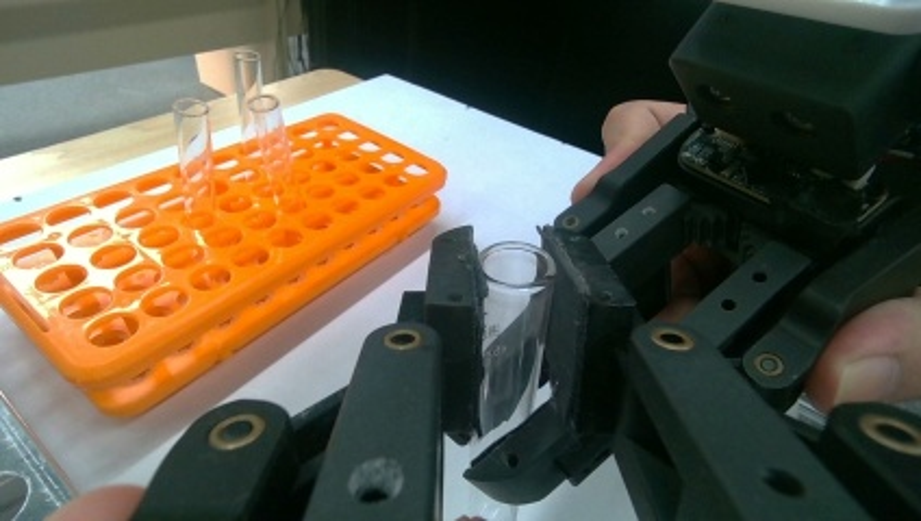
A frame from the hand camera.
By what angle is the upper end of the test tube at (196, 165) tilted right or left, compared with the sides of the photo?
left by 5°
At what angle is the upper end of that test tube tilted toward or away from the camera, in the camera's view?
toward the camera by 45°
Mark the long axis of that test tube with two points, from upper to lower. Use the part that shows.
(190, 99) and (202, 228)
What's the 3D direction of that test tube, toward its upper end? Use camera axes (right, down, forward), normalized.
(0.34, -0.58, -0.74)
